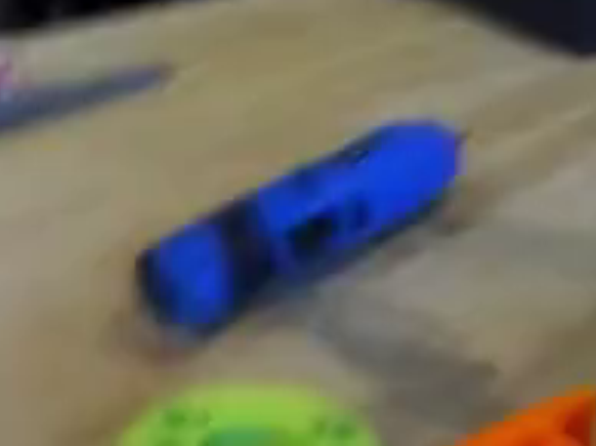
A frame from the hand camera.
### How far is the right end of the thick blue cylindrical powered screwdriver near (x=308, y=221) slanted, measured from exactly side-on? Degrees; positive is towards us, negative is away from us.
-38

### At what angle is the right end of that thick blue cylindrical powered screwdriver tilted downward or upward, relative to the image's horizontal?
upward by 28°

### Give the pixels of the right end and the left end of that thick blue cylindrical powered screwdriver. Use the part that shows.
(x=461, y=141) and (x=147, y=305)

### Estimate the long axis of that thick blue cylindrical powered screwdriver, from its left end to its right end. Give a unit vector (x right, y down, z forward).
x=0.70, y=-0.38, z=0.60

